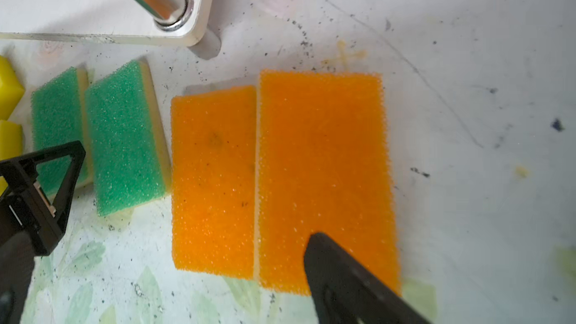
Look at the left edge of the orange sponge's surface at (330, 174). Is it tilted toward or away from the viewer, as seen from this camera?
toward the viewer
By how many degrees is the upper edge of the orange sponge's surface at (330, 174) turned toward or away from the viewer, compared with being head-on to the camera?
away from the viewer by 1°
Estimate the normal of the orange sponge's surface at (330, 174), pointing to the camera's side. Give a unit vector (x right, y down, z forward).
(0.14, -0.04, -0.99)
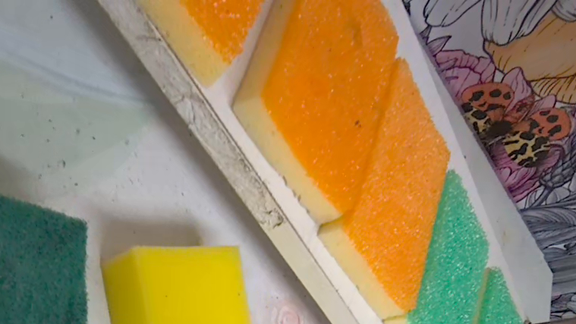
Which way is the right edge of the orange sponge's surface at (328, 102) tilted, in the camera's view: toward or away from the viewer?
away from the viewer
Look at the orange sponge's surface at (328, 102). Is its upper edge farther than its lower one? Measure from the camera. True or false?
true
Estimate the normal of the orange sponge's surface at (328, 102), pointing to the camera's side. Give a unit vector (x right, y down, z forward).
(0.74, -0.32, -0.58)
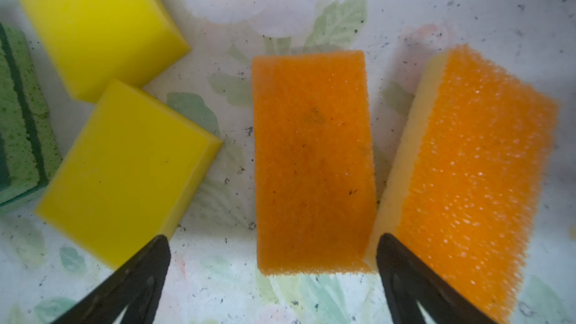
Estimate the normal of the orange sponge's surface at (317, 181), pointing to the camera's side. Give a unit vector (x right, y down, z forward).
(0.02, 0.03, -1.00)
